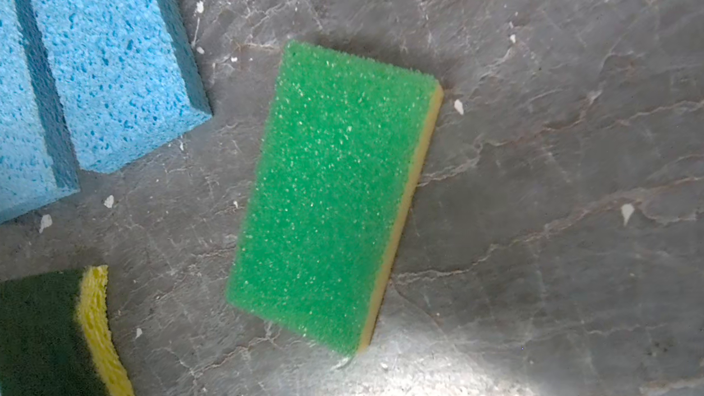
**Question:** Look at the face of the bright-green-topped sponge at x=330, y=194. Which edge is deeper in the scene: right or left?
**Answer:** the left edge

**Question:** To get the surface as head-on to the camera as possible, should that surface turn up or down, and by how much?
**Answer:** turn it down by 4°

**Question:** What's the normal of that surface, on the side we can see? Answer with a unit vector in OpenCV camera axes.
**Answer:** x=-0.35, y=-0.05, z=-0.94

